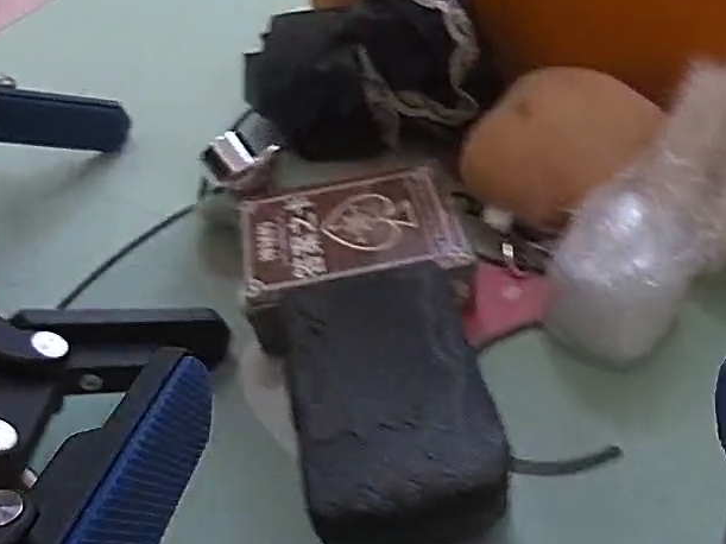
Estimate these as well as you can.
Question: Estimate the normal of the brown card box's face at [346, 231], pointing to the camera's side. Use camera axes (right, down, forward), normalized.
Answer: (-0.12, -0.67, -0.73)

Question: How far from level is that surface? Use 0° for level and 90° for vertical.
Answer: 2 degrees

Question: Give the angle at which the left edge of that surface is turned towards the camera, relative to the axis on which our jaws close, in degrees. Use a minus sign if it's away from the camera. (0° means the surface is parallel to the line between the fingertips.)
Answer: -2

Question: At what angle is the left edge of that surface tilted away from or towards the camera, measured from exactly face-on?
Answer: away by 11 degrees

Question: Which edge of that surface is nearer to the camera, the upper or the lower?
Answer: lower

